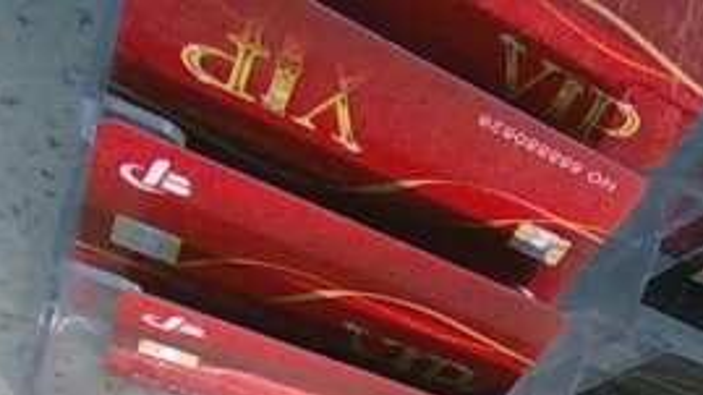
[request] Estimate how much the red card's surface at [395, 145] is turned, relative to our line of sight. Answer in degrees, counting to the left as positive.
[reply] 12
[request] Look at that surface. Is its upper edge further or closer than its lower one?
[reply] Closer.
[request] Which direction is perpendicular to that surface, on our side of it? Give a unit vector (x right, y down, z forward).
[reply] x=-0.17, y=0.71, z=-0.69
